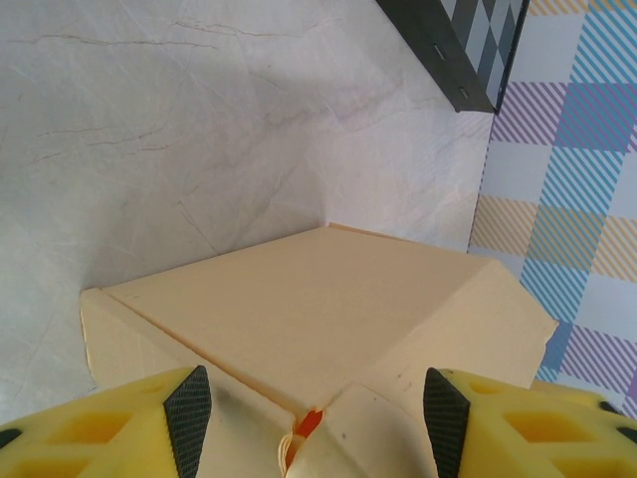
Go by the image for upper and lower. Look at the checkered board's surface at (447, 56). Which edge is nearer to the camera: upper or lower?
Upper.
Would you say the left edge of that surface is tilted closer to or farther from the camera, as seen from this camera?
Farther.
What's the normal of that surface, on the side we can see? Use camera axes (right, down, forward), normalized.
[-0.24, 0.97, 0.08]
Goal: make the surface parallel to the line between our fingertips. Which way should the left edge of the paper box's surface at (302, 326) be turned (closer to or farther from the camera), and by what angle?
Turn it 3° farther from the camera.
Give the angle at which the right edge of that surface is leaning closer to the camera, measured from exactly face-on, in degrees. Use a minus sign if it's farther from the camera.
-3
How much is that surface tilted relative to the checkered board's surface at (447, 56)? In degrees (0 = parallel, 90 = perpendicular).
17°.
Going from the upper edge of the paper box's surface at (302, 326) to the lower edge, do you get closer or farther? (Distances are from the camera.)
Closer.
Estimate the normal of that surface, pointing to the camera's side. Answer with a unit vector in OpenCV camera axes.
[0.04, -0.95, -0.30]
